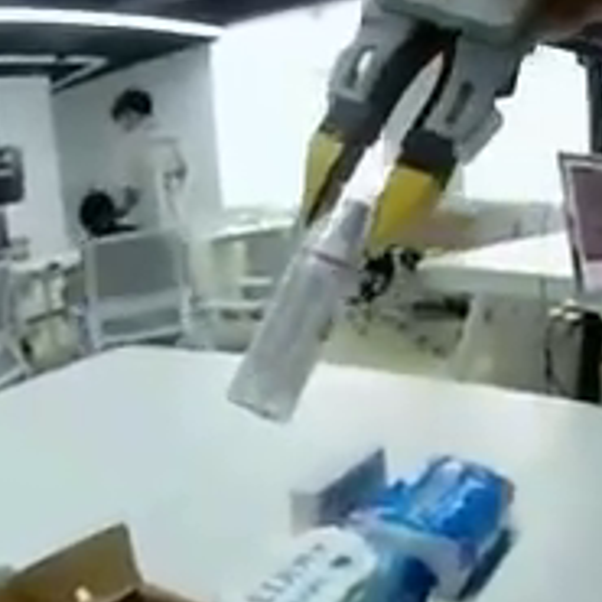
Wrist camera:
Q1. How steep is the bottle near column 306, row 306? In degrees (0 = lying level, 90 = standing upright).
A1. 57°

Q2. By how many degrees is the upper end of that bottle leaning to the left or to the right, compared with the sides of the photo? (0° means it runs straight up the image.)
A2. 27° to the right

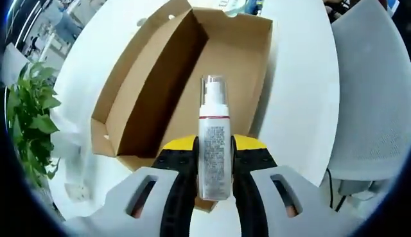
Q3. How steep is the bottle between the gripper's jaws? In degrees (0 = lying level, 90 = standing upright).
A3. 7°

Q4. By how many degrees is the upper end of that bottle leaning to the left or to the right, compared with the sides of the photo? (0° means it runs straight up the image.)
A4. 0°

